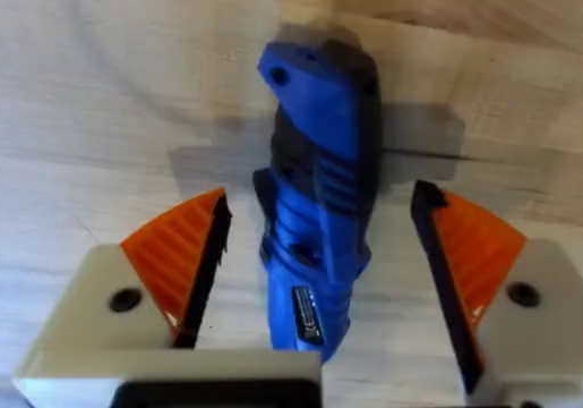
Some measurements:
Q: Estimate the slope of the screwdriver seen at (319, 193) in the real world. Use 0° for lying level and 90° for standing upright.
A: 5 deg
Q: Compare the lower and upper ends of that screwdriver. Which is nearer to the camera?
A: Upper
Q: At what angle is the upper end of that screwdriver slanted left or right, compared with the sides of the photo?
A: Right by 5 deg
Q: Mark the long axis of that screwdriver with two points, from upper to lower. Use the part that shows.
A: (335, 26) and (303, 359)
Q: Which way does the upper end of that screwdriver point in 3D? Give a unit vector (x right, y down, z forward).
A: [0.05, -0.86, -0.50]
